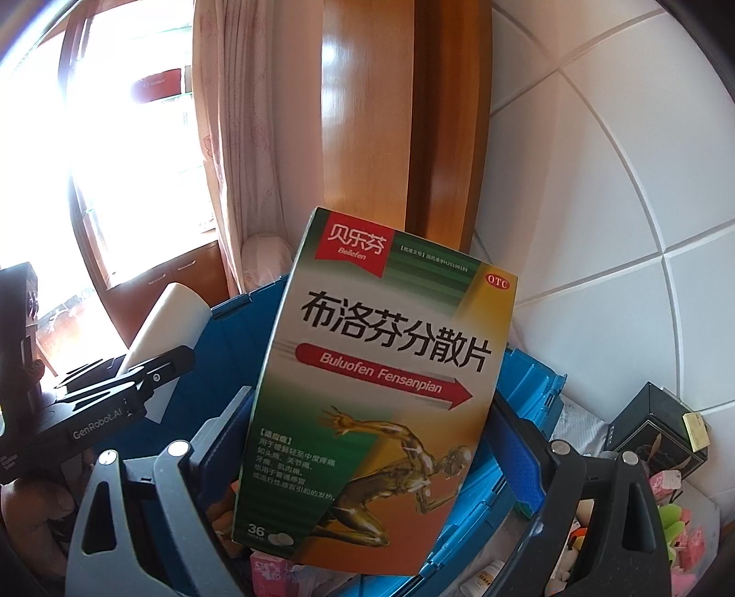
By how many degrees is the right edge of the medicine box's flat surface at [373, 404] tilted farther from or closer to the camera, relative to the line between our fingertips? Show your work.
Normal (right, down, forward): (0.12, -0.18, -0.98)
Line between the fingertips: (1.00, 0.00, 0.01)
Result: 7 degrees farther
